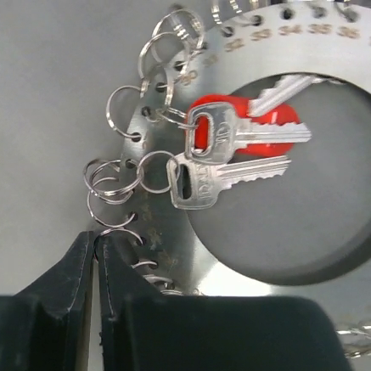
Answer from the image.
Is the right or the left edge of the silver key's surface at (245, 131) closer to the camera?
left
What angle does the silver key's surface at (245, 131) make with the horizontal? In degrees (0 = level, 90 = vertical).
13°
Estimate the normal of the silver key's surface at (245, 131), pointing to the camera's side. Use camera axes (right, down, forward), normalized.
x=0.35, y=0.08, z=-0.93
